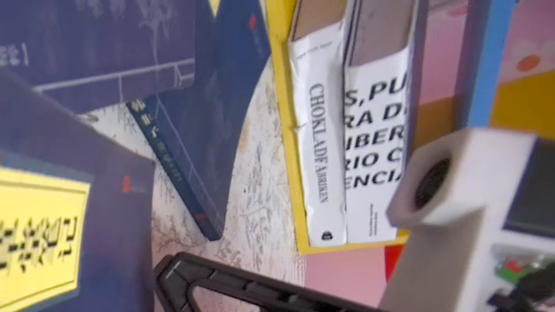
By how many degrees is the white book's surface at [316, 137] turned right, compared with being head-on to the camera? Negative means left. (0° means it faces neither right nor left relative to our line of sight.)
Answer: -8
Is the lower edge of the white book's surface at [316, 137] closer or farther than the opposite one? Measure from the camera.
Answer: Farther
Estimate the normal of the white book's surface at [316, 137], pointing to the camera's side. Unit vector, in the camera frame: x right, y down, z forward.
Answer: [-0.14, 0.65, -0.75]
